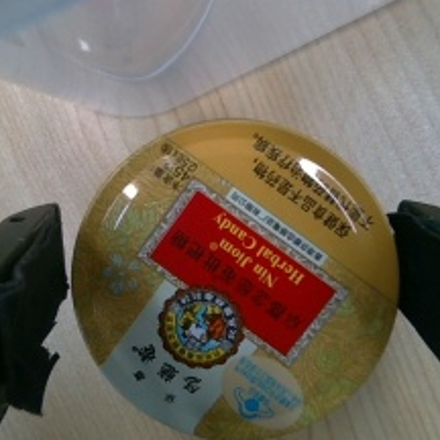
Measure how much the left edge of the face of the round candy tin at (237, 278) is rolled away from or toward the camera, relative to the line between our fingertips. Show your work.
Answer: Normal (right, down, forward): x=-0.01, y=0.12, z=-0.99
Line between the fingertips: x=1.00, y=0.00, z=0.08
Result: Away by 5°.
